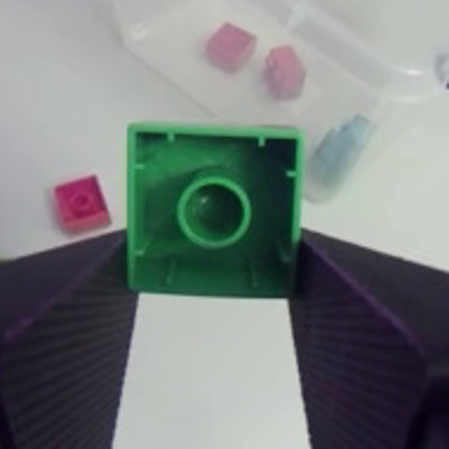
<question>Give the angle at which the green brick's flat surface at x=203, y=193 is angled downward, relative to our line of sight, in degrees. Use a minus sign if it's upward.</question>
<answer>10</answer>
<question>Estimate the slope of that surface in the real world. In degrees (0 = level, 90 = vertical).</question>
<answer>39°</answer>
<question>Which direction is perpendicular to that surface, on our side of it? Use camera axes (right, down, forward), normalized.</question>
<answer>(0.02, 0.24, -0.97)</answer>
